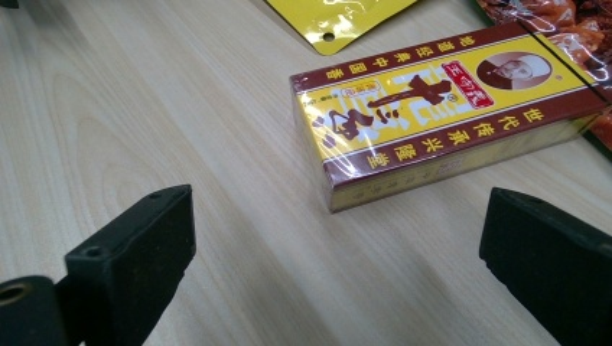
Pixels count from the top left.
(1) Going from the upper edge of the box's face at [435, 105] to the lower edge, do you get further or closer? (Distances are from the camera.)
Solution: Closer.
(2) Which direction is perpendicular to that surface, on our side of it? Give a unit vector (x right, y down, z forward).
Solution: (-0.03, -0.48, -0.88)
